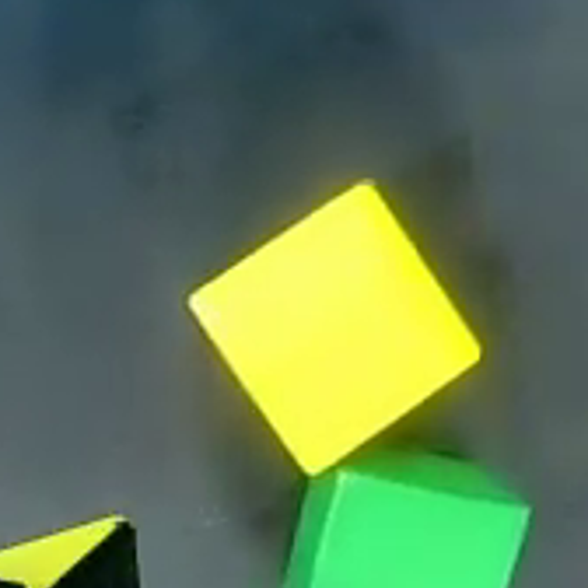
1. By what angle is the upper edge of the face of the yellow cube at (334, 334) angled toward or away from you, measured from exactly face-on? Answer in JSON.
{"direction": "toward", "degrees": 4}
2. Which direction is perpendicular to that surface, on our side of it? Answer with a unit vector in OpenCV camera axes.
[-0.02, 0.01, -1.00]
